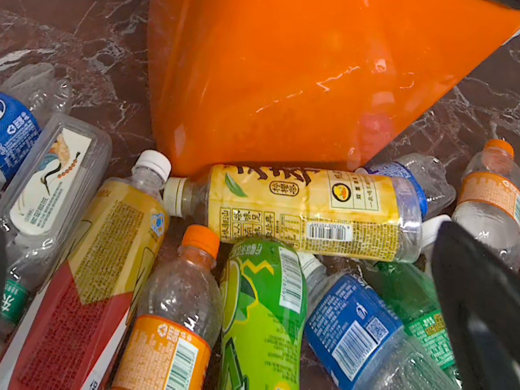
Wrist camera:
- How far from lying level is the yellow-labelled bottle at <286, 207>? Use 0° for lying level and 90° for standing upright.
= 17°
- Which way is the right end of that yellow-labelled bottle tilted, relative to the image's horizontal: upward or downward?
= Down
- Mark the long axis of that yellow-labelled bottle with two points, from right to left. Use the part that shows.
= <419, 226> and <166, 190>
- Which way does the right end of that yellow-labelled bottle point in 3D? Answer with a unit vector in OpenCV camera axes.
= [0.99, 0.10, -0.01]
